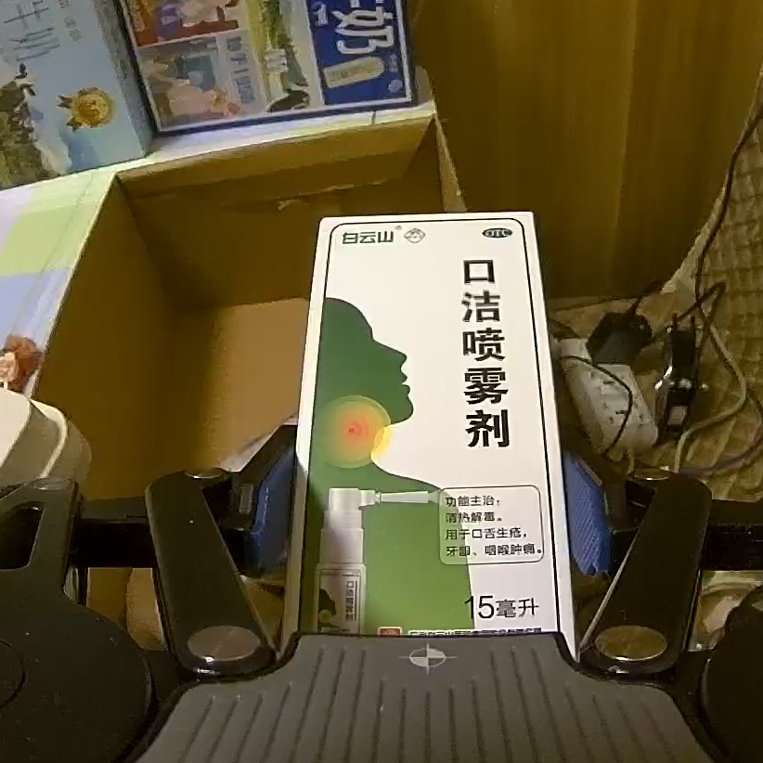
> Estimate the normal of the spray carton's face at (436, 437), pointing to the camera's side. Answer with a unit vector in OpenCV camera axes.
[-0.10, -0.48, -0.87]
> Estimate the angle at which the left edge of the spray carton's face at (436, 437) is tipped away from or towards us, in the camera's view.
away from us by 2 deg
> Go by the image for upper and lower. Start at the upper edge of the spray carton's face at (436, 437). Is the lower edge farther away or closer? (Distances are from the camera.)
closer
